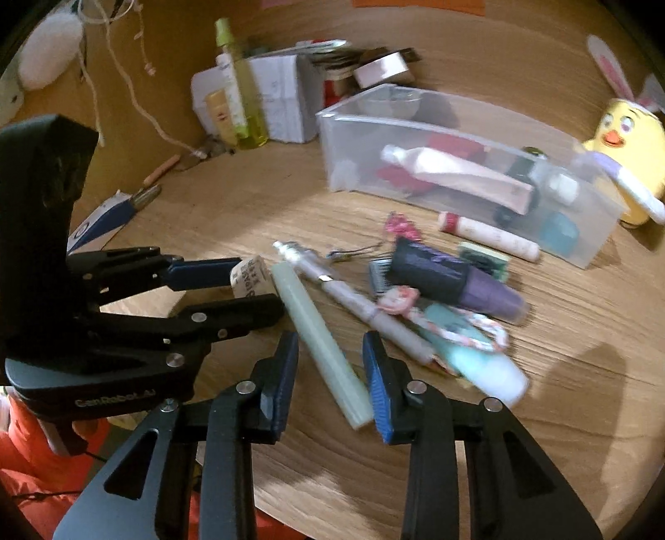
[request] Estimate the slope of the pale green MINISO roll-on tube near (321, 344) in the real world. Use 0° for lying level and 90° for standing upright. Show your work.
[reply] Ends: upper (276, 263); lower (368, 423)
Axis, lower to upper (right, down, forward): [-0.48, -0.67, 0.58]
Up: [-0.11, -0.65, -0.75]
Result: 3°
